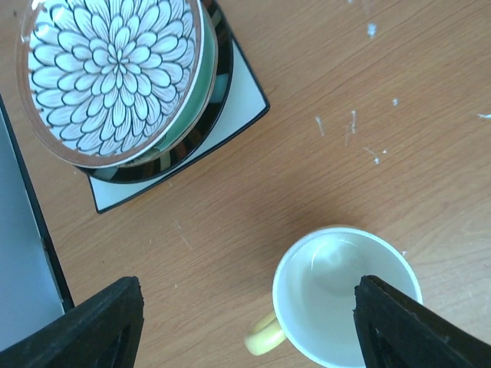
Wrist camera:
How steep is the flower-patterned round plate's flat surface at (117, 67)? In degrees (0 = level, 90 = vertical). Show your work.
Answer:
Normal (right, down, forward): [-0.29, 0.00, -0.96]
Up: [-0.29, -0.06, -0.96]
Result: 4 deg
